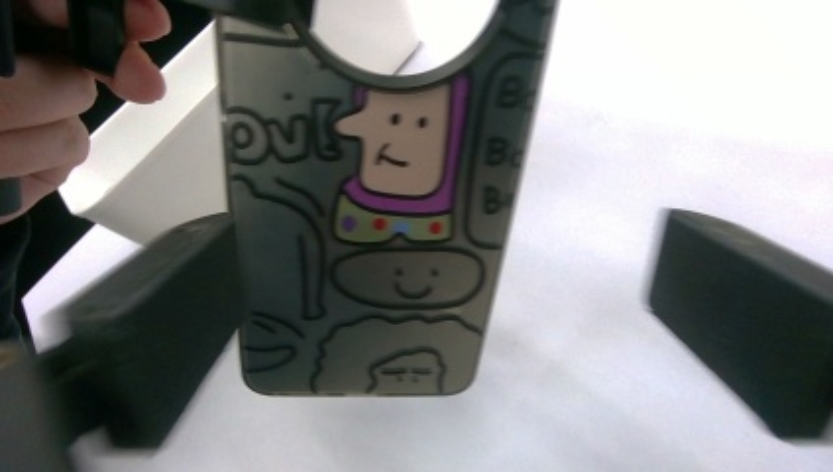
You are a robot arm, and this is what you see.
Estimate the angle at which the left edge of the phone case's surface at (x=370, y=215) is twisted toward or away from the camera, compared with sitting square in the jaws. 7 deg toward the camera
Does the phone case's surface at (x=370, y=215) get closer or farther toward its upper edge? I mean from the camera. closer
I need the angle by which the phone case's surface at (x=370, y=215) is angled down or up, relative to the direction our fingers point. 8 deg down
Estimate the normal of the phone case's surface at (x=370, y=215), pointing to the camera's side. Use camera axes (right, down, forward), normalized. (0.13, 0.43, -0.89)
